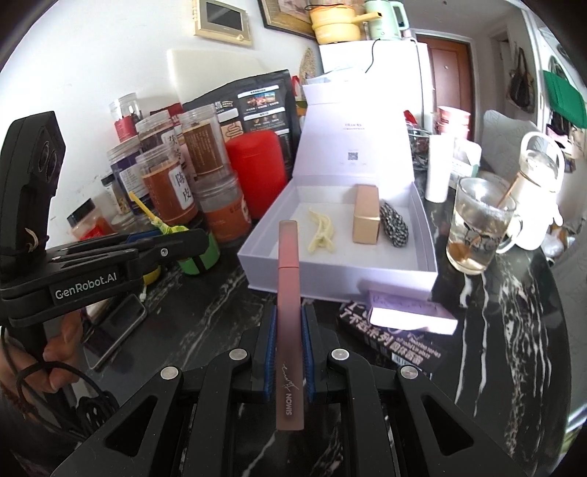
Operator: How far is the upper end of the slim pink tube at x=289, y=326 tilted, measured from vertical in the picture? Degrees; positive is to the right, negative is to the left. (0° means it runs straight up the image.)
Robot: 0
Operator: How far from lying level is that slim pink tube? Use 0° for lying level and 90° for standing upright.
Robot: 12°
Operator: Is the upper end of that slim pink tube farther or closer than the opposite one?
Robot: farther
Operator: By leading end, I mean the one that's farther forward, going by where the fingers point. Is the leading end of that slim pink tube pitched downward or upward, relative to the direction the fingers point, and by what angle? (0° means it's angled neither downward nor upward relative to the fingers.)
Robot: 37° upward
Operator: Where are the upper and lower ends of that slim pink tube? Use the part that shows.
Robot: x=288, y=220 and x=289, y=431
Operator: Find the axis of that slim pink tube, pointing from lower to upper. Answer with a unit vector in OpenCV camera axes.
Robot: x=-0.02, y=-0.75, z=0.66
